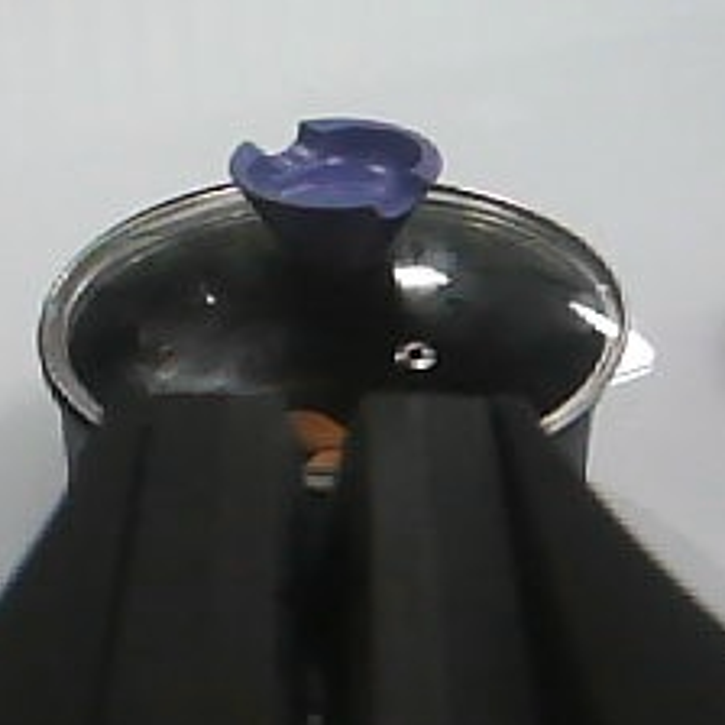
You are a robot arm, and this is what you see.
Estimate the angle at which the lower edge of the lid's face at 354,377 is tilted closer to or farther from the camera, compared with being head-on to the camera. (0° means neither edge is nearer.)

56 degrees closer to the camera

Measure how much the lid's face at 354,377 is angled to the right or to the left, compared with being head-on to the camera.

2 degrees to the left

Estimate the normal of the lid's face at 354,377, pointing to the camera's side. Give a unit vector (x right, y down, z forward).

x=-0.02, y=-0.83, z=-0.56

